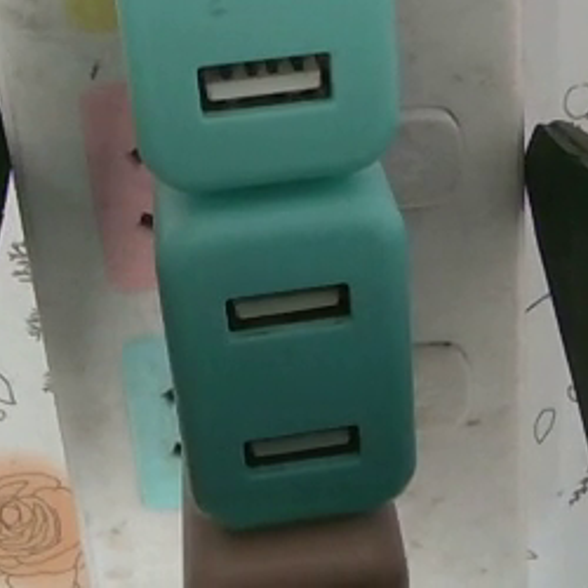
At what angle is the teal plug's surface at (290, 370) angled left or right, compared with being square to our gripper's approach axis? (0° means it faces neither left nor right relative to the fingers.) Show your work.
Normal (right, down, forward): (0.12, 0.57, -0.82)
Fingers: (0.00, -0.92, 0.40)
Result: 8 degrees right
